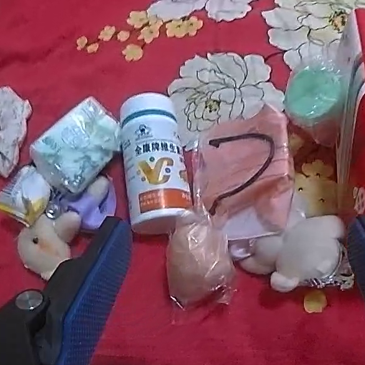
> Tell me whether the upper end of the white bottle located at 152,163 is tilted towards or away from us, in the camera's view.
away
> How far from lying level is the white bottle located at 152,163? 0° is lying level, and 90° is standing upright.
3 degrees
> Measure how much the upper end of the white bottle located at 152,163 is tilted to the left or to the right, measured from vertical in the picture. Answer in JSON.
{"direction": "left", "degrees": 7}
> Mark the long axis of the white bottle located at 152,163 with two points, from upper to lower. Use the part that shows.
144,93 and 163,234
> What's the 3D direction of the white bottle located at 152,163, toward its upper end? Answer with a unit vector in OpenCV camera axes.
x=-0.15, y=-0.91, z=0.39
